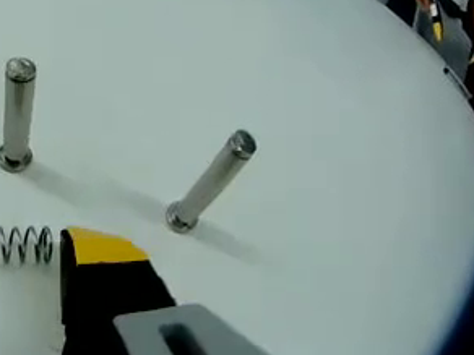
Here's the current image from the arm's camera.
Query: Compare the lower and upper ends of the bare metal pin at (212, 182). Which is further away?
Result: lower
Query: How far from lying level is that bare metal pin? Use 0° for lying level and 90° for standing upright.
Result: 89°
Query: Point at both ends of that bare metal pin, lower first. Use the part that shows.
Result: (171, 227) and (249, 134)
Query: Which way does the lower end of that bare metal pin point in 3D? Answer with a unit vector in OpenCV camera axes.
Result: (-0.50, 0.53, 0.68)
